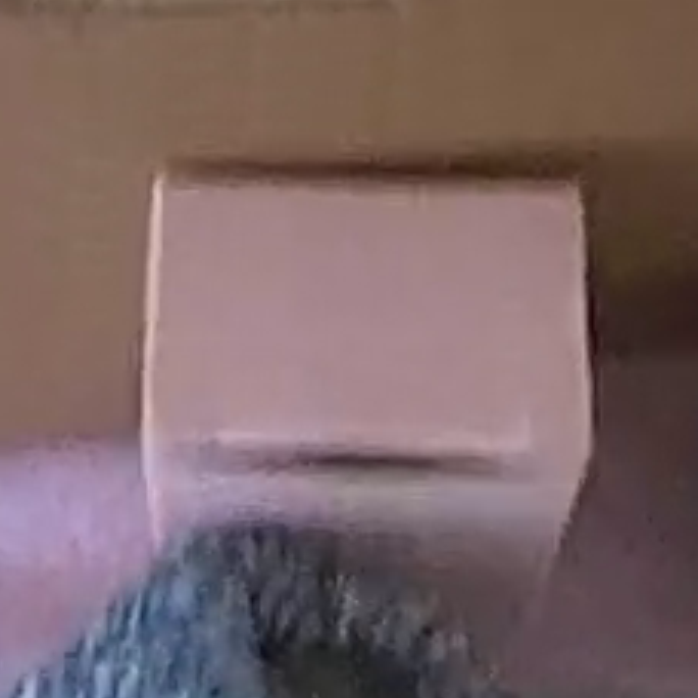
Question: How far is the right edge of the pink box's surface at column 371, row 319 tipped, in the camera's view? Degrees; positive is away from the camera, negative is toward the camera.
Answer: 3

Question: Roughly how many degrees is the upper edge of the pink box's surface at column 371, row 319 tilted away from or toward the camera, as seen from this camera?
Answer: away by 24 deg

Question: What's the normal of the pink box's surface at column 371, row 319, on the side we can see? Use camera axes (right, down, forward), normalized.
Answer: [0.04, -0.40, -0.92]

